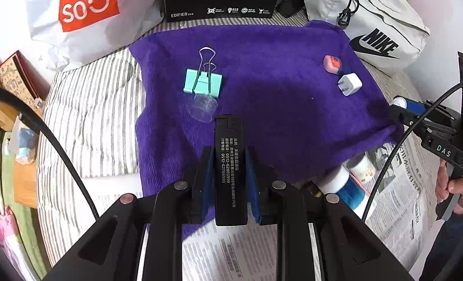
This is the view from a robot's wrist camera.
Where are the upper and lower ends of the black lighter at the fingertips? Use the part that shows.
(230, 114) and (230, 225)
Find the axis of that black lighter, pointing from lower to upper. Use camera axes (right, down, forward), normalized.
[0.00, -0.93, 0.36]
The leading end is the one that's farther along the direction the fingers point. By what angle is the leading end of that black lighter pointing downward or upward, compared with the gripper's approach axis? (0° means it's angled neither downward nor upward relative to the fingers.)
43° upward
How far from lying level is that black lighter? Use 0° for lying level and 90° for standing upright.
2°
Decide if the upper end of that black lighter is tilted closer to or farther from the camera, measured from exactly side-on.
farther from the camera
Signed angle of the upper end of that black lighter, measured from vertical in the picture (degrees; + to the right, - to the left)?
0
